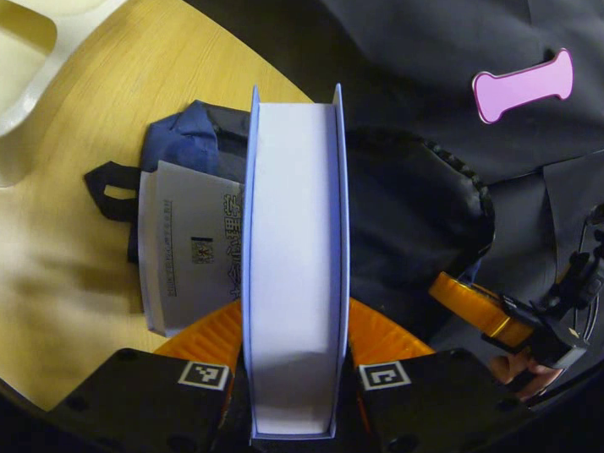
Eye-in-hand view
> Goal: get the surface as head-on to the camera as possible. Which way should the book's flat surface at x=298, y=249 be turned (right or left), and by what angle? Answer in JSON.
{"turn": "none", "degrees": 0}
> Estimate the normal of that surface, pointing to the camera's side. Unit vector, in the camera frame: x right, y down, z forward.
(0.01, -0.09, -1.00)
